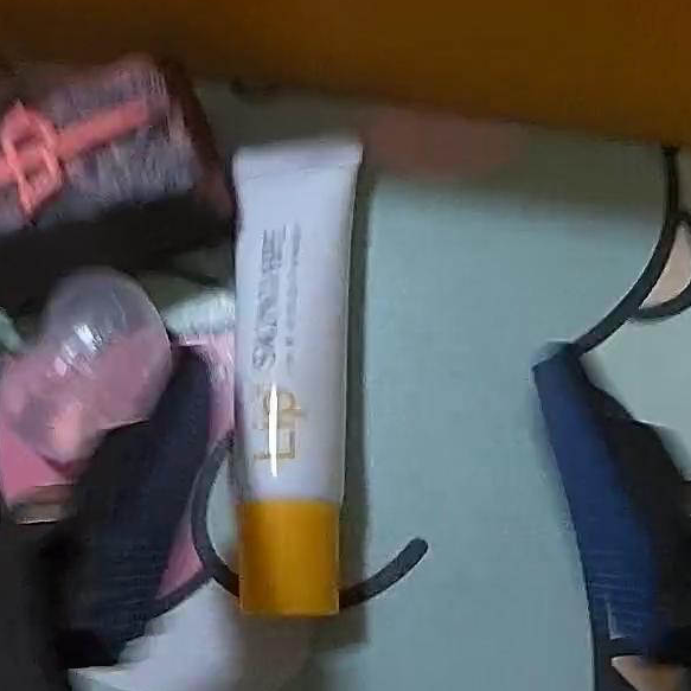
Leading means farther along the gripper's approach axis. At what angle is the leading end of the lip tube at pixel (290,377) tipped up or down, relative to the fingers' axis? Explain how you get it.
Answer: Ends: upper (301,135); lower (286,616)
Axis, lower to upper (right, down, forward): x=0.00, y=-0.93, z=0.37
Fingers: x=0.04, y=-0.48, z=0.88
Result: Up by 40 degrees.
